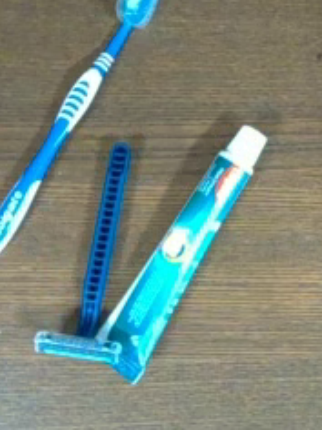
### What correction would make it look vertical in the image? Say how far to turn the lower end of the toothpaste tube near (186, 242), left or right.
turn it 32 degrees right

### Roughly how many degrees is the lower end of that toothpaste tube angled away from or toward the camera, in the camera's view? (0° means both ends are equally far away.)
5 degrees away

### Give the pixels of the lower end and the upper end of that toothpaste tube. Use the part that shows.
(108, 368) and (256, 129)

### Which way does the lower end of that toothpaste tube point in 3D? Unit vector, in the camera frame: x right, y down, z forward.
(-0.53, 0.85, 0.06)

